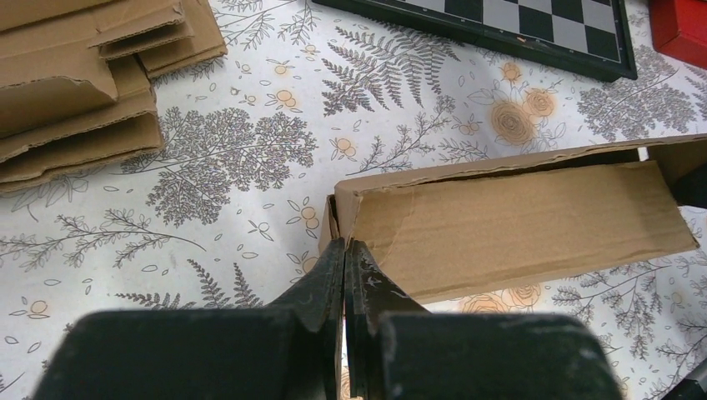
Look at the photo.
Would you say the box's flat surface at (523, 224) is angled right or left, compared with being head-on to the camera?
Right.

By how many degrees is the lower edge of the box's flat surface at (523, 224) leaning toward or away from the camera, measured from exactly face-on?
Toward by 12°.

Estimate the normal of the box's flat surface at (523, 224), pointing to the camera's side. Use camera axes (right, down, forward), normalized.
x=0.13, y=-0.23, z=-0.96

